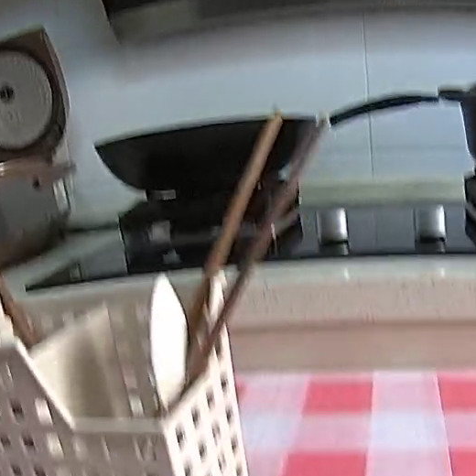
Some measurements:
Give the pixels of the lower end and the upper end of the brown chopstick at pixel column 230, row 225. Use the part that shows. column 186, row 342 and column 280, row 112
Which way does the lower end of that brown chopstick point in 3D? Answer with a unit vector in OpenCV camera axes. (-0.35, 0.92, -0.15)
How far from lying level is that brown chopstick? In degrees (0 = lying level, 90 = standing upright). 57°
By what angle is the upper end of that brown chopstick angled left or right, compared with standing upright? Right by 30°
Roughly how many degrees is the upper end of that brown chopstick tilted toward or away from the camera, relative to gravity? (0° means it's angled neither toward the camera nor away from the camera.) Away from the camera by 18°
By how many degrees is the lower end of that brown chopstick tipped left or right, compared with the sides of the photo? Left by 22°
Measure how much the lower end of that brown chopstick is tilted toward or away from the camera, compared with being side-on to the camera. Toward the camera by 10°
